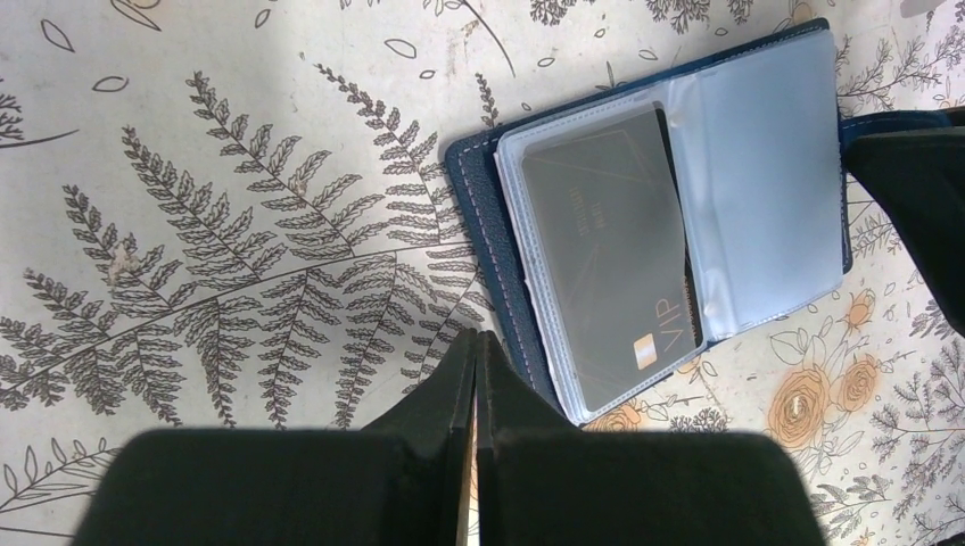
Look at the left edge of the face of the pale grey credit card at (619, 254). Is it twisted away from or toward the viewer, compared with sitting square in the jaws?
toward
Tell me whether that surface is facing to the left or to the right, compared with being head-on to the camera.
right
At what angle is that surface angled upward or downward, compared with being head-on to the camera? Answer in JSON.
{"direction": "down", "degrees": 8}
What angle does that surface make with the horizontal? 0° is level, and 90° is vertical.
2 deg
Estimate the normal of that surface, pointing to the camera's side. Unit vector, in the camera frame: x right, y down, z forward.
x=0.39, y=0.14, z=-0.91
